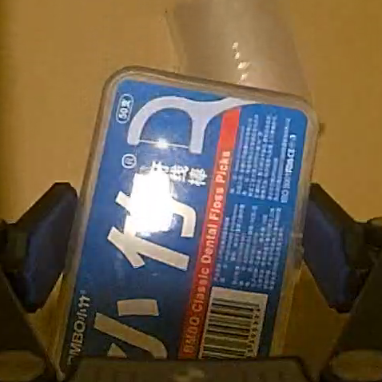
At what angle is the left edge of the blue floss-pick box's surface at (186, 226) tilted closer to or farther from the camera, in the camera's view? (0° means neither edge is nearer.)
0 degrees.
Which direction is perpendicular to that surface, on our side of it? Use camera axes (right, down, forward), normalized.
(0.01, -0.10, -0.99)
